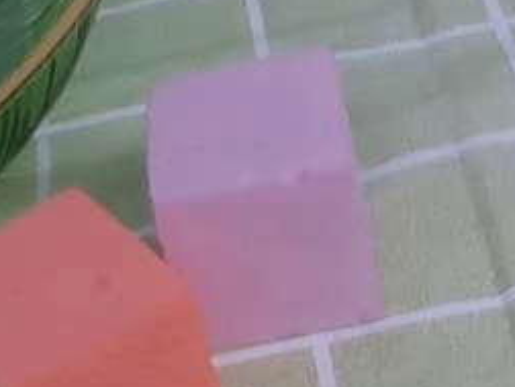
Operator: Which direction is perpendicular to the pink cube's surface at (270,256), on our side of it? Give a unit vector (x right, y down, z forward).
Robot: [0.11, 0.62, -0.78]
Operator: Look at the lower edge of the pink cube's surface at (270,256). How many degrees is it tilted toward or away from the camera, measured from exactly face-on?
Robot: 40 deg away
